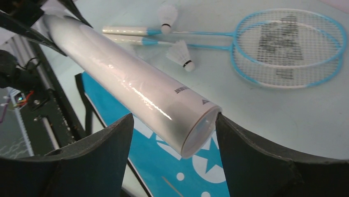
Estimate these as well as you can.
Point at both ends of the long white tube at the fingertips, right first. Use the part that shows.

<207, 139> and <44, 13>

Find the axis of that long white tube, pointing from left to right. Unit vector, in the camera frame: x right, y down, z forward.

[0.72, 0.51, -0.47]

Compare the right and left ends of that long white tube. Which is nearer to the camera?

Right

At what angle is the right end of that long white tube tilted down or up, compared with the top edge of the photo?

38° down

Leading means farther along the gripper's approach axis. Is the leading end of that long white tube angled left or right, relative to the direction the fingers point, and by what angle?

46° left

